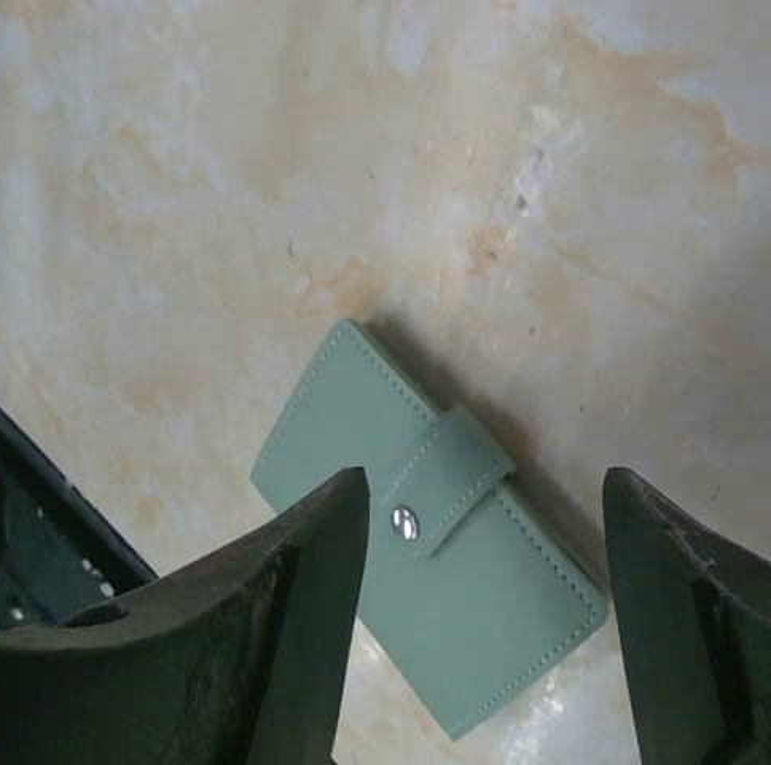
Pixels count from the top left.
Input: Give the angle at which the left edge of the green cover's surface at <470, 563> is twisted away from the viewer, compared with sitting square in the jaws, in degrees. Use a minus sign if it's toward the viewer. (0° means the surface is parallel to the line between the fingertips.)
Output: 33
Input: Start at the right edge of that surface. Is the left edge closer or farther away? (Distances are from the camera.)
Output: Farther away
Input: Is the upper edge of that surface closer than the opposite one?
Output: Yes
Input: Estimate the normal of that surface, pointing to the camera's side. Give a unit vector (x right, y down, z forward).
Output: x=-0.66, y=0.19, z=-0.72
